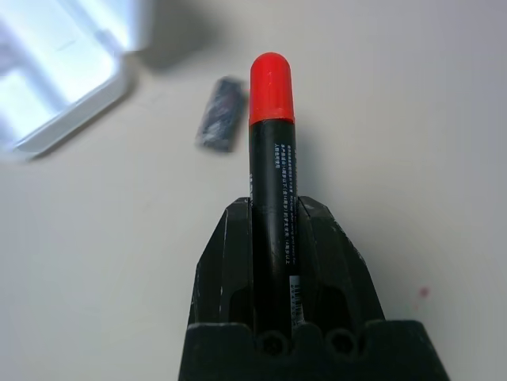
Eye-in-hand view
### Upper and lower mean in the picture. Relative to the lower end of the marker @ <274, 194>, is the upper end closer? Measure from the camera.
no

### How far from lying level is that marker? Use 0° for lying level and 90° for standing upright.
4°

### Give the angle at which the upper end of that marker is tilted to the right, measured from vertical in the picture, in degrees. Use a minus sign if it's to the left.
-2

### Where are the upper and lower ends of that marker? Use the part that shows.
<269, 52> and <279, 337>

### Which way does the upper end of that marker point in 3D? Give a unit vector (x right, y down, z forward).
x=-0.01, y=-0.97, z=0.26

